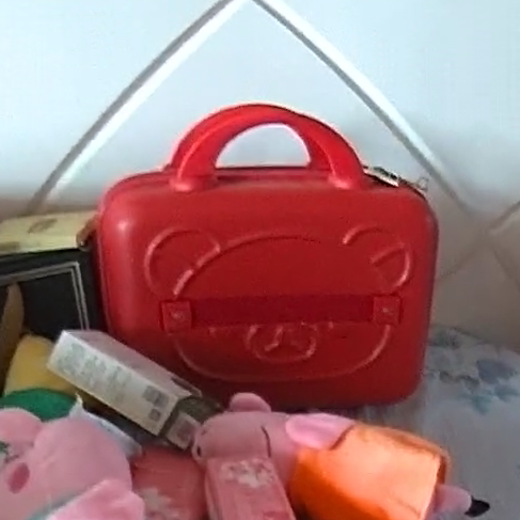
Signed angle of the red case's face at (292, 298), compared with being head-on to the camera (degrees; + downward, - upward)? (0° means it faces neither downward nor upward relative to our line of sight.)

19

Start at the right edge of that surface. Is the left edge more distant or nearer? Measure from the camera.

nearer

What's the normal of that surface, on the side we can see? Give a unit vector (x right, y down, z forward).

x=0.16, y=0.26, z=-0.95

